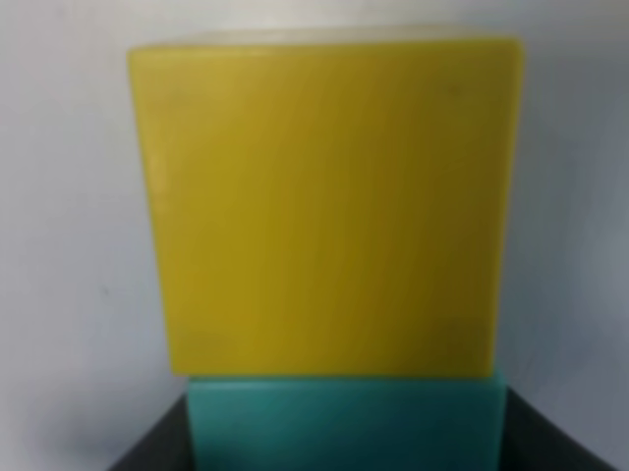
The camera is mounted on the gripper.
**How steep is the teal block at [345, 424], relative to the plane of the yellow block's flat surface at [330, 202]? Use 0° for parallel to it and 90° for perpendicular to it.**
1 degree

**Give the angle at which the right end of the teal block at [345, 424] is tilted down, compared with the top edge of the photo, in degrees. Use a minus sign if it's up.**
1

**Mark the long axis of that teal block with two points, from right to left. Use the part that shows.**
[509, 426] and [185, 423]

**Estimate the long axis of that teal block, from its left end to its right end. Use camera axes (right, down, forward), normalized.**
[1.00, 0.00, -0.03]

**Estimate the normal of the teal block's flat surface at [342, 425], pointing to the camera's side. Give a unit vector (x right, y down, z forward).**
[-0.03, 0.33, -0.94]

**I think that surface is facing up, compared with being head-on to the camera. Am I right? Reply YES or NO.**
NO

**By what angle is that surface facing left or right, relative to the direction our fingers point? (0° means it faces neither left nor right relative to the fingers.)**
left by 2 degrees

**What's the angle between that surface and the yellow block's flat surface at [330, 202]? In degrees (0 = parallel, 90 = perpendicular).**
1 degree

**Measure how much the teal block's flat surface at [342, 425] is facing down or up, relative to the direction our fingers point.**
up by 3 degrees

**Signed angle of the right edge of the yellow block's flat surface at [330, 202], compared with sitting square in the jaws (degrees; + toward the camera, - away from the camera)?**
1

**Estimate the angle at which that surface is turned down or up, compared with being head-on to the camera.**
down by 18 degrees

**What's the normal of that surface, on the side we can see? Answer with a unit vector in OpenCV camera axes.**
[-0.01, 0.35, -0.94]

